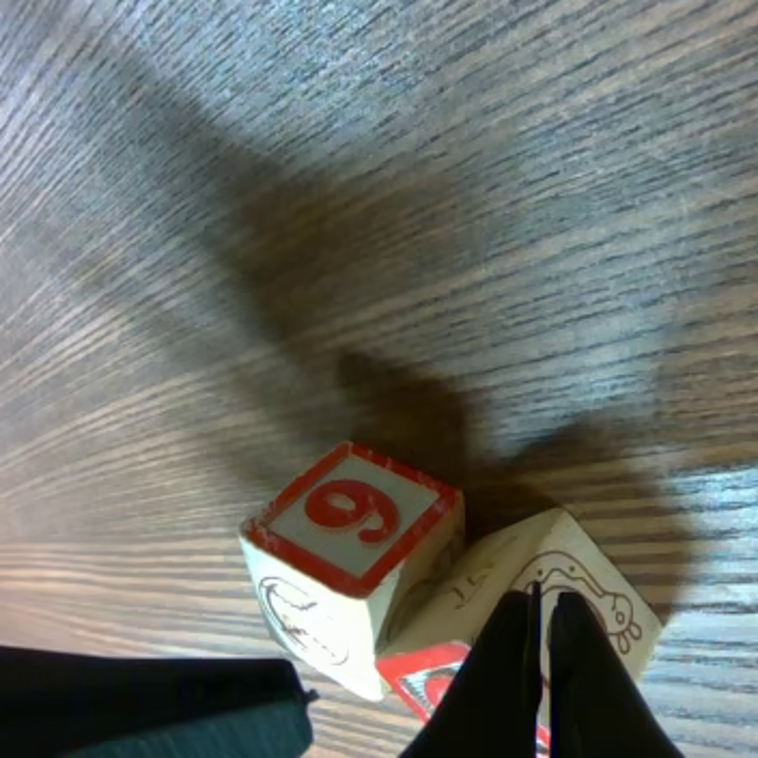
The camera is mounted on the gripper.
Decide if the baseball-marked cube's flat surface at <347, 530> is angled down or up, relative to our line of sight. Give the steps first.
Normal (right, down, forward): [-0.10, -0.79, -0.61]
Result: up
